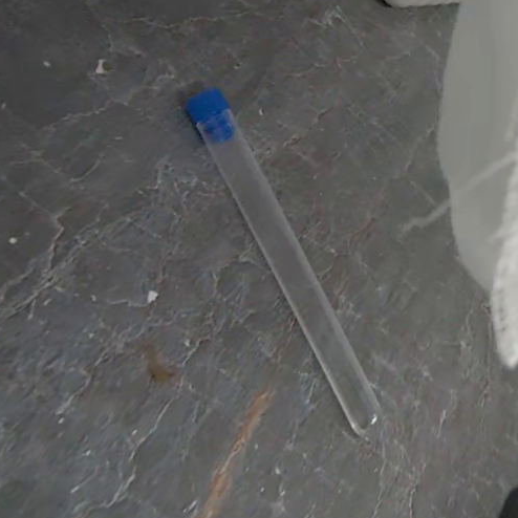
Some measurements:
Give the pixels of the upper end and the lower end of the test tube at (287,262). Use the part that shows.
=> (200,91) and (373,429)
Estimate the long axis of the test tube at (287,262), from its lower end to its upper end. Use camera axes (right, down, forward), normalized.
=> [-0.46, -0.88, 0.11]
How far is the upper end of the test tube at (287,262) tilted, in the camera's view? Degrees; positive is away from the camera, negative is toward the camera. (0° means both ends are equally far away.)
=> 6
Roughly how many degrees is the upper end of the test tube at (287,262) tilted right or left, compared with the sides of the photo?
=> 27 degrees left
